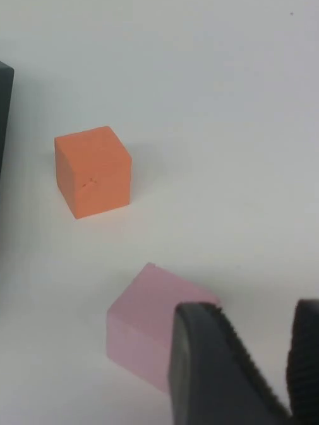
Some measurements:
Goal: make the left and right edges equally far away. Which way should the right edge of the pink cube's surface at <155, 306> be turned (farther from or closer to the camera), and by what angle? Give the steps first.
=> Normal (right, down, forward): [0.01, -0.74, -0.68]
Result: Turn it 1° closer to the camera.
